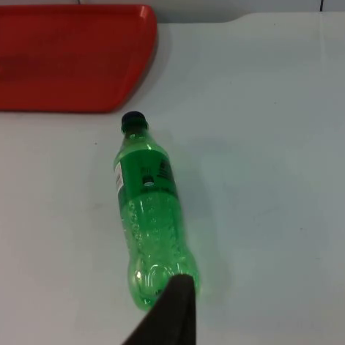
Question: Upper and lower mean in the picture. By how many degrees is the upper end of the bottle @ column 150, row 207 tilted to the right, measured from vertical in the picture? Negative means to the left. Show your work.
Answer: Ends: upper column 134, row 111; lower column 167, row 305
Result: -10

